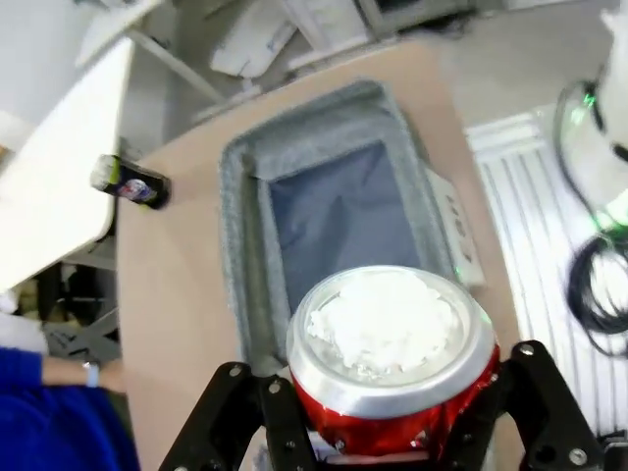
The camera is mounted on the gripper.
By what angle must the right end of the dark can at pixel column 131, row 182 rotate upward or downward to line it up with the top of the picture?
Turn it up by 21°.
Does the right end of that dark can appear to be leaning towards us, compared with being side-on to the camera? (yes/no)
No.
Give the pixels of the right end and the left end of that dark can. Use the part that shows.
column 169, row 197 and column 93, row 167
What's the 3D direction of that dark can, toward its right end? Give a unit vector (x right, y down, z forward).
(0.46, 0.21, 0.86)
